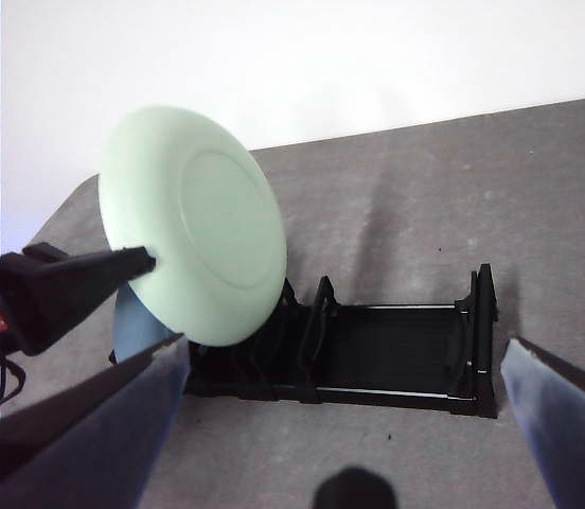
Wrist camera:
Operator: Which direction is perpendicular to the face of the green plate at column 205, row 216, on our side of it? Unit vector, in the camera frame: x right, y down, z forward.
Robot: [0.81, -0.16, -0.56]
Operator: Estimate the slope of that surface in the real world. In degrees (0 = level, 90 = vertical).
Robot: 80°.
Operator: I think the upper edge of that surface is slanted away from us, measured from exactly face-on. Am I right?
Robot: Yes.
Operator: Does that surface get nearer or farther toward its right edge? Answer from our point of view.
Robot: Farther.
